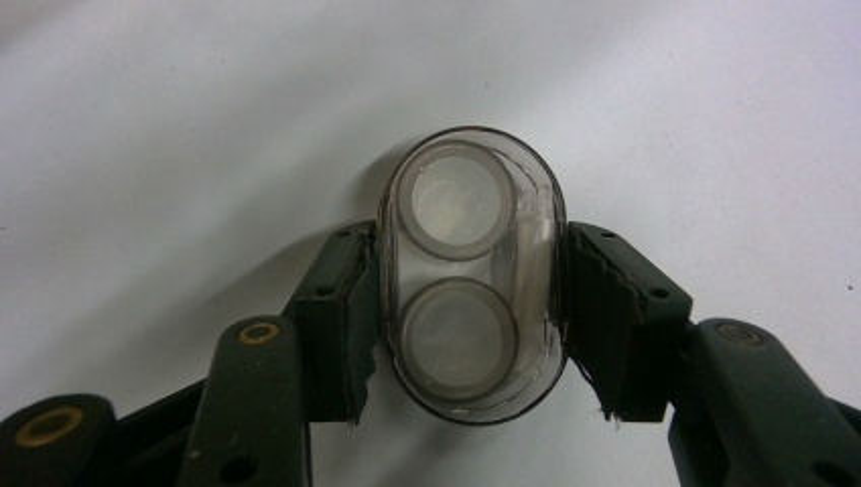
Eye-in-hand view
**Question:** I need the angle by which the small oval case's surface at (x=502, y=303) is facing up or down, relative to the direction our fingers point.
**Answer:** Up by 20°

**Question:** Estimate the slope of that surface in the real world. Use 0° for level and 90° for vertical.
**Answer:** 3°

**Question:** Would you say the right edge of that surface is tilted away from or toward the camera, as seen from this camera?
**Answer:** Away from the camera

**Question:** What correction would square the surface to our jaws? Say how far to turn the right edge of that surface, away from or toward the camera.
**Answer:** Turn it toward the camera by 7°

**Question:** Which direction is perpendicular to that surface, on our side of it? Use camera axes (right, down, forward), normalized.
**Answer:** [0.13, -0.04, -0.99]

